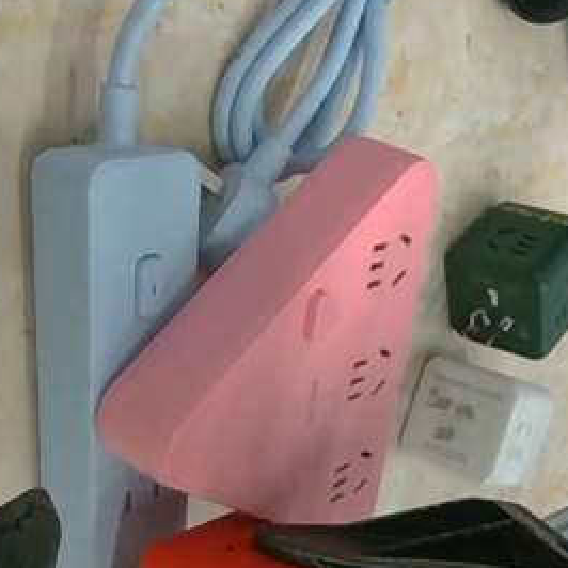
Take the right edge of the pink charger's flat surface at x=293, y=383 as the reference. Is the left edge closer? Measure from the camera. yes
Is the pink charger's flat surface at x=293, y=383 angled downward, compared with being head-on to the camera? yes
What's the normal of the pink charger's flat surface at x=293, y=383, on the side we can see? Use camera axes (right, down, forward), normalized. (0.71, 0.28, -0.65)
